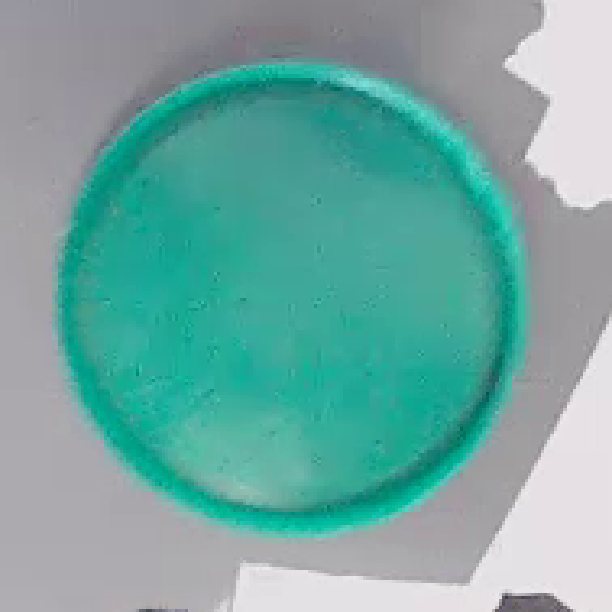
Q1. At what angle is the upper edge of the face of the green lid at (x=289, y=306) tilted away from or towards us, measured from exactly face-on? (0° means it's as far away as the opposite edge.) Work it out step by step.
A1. Normal (right, down, forward): [0.08, -0.03, -1.00]
Result: away from us by 2 degrees

